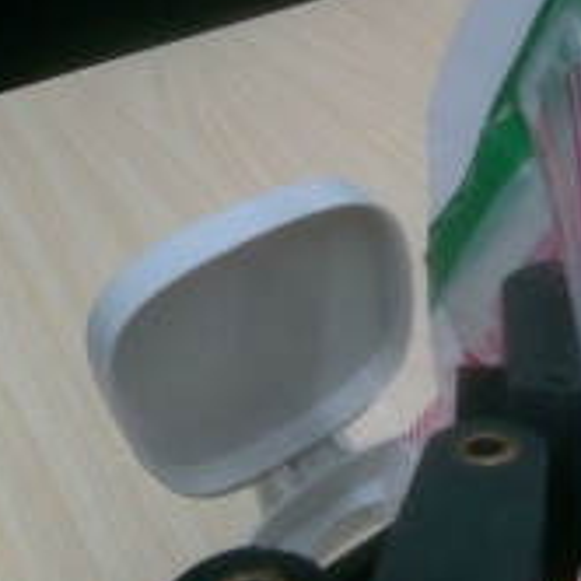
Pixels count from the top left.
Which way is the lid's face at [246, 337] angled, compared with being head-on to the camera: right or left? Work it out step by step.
Normal (right, down, forward): x=0.53, y=0.58, z=-0.62
Result: right

